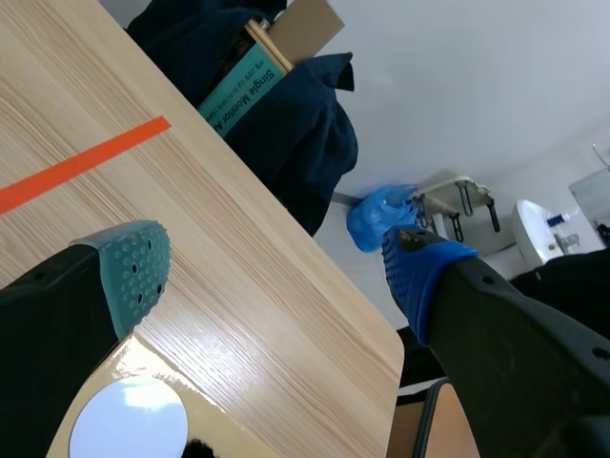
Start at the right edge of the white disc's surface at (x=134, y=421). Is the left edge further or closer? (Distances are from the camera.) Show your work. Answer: Normal (right, down, forward): [0.65, -0.41, -0.64]
Result: Closer
